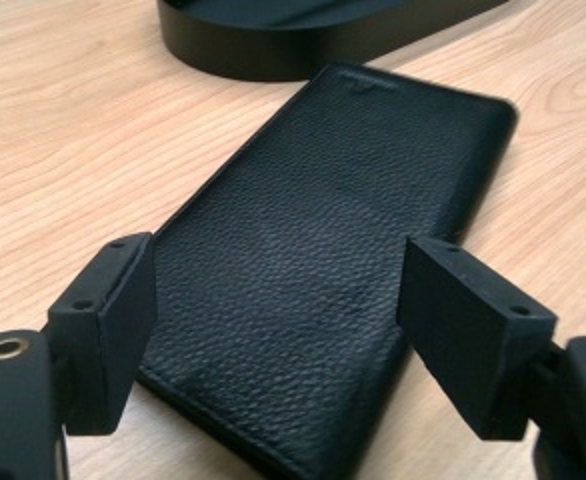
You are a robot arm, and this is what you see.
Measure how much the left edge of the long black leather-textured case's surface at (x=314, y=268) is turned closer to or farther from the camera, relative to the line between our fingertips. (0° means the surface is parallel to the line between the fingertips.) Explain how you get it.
Normal (right, down, forward): [0.05, -0.64, -0.77]
Line between the fingertips: [0.99, 0.00, 0.13]
Result: 3 degrees farther from the camera
